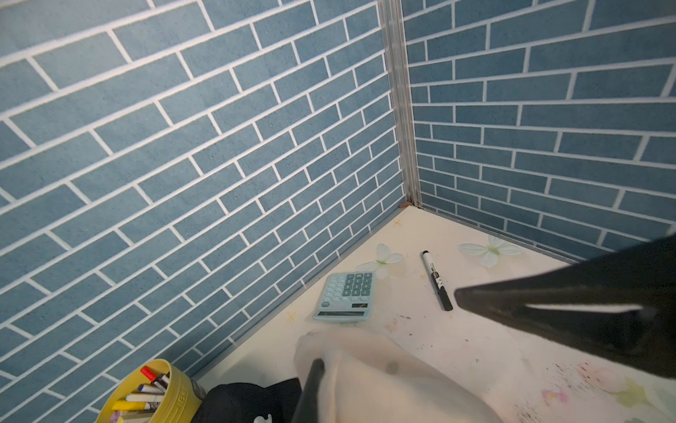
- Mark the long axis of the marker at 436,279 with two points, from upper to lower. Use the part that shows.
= 424,250 and 450,310
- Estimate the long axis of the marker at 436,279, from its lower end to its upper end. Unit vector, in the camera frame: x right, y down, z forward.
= [-0.05, -0.59, 0.81]
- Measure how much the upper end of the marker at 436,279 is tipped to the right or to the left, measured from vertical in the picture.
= to the left by 24°
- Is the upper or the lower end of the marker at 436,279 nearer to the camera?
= the lower end
